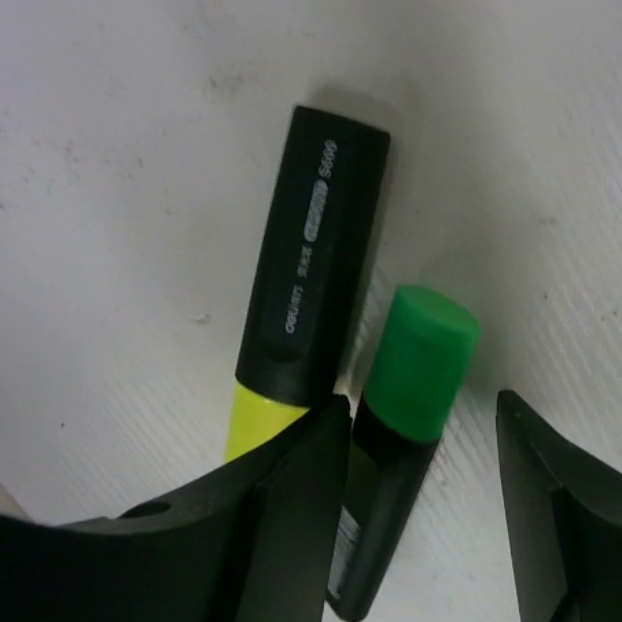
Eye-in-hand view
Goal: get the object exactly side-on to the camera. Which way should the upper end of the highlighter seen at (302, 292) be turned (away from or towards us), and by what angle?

turn it 14 degrees away from us

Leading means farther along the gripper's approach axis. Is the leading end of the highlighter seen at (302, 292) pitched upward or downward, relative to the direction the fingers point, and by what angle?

53 degrees up

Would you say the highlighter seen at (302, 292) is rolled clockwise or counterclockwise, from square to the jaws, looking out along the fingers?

CW

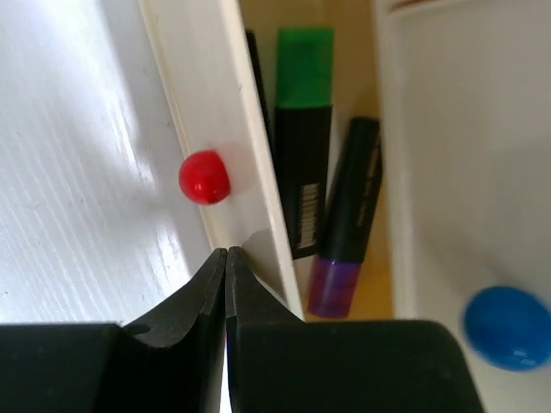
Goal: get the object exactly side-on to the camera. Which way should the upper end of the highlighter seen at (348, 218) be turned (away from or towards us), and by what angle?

turn it 13 degrees away from us

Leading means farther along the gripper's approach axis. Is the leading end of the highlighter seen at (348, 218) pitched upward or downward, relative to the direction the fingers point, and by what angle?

53 degrees up

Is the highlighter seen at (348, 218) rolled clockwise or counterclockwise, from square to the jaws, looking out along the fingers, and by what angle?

11 degrees CW

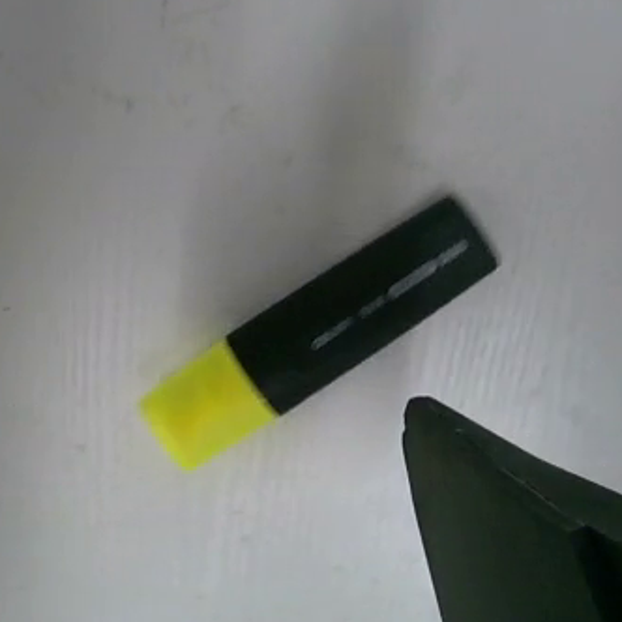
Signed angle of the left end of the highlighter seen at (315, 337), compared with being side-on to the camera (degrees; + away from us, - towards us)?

3

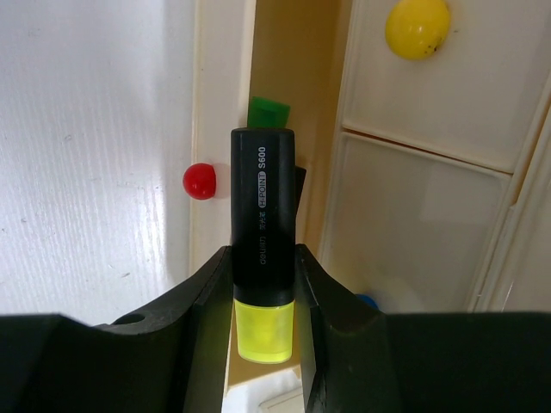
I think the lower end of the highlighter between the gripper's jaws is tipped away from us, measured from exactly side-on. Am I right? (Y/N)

Y

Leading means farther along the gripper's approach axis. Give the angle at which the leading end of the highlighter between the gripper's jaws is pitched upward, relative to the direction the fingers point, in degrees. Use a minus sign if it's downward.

50

